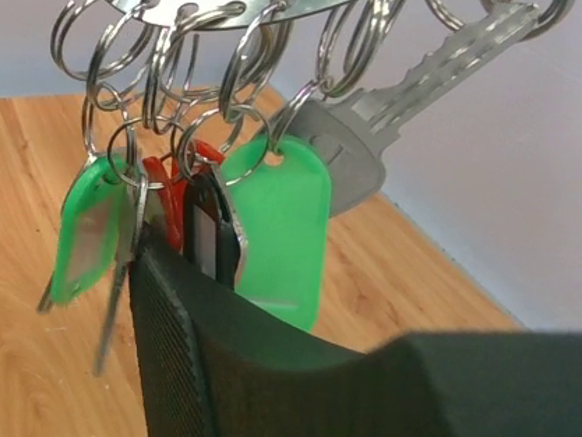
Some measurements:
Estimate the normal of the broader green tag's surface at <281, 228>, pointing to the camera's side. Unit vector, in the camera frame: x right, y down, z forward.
[0.31, 0.38, -0.87]
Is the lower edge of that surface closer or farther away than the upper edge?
farther away
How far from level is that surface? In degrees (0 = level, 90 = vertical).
69 degrees
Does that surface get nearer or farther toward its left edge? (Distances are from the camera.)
nearer
